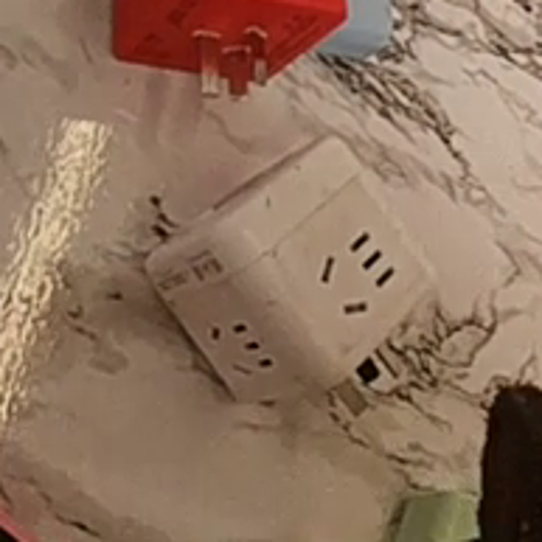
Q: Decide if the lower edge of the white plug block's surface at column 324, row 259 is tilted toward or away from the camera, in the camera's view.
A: toward
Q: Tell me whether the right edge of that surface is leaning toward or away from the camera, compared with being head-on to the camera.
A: away
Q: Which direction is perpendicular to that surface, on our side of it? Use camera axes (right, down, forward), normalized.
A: x=0.49, y=-0.19, z=-0.85
